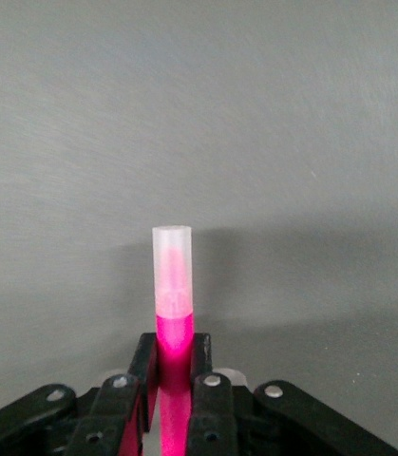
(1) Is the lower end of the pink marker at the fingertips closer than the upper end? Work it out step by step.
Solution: Ends: lower 175,455; upper 173,226
Axis, upper to lower (right, down, forward): (0.00, 1.00, 0.08)
Result: no
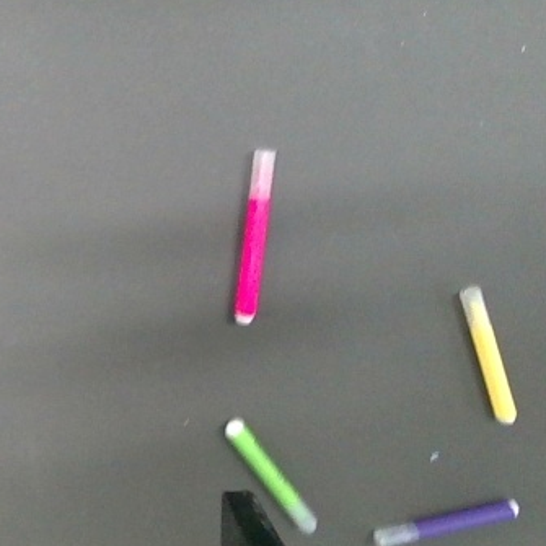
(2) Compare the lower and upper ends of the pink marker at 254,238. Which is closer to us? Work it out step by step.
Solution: Ends: upper 265,149; lower 244,325
Axis, lower to upper (right, down, forward): (0.12, -0.97, -0.20)
Result: upper
